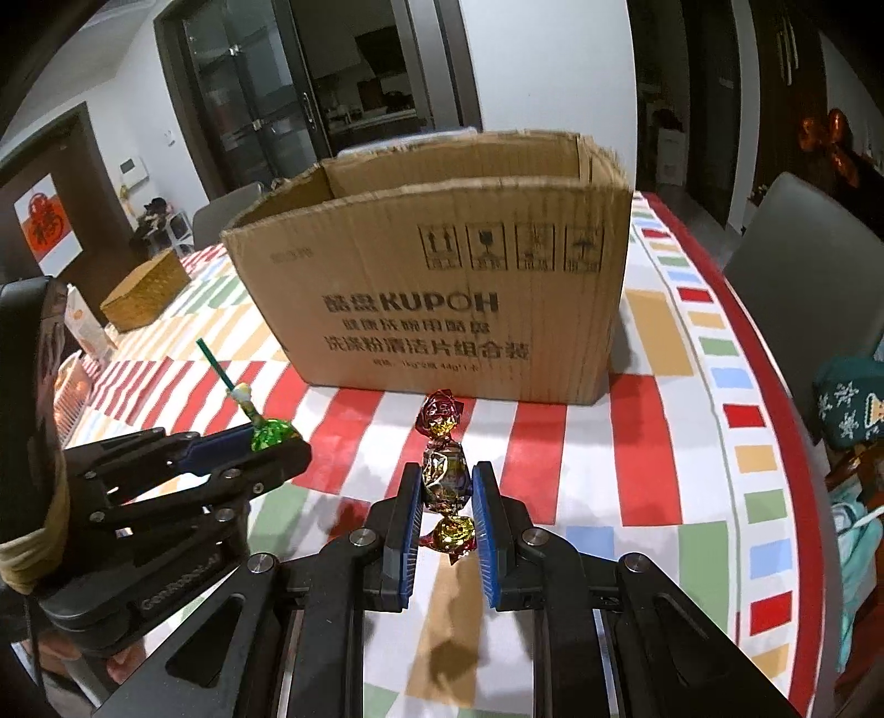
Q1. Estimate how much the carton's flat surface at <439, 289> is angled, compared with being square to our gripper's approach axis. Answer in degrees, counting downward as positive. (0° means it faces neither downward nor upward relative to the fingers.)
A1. 38

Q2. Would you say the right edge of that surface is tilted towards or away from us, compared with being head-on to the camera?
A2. towards us

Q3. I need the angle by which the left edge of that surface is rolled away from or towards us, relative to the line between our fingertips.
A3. 13 degrees away from us

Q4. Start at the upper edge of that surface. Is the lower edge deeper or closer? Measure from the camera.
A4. deeper

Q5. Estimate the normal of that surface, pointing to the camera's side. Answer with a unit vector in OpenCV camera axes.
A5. (-0.23, 0.74, -0.63)

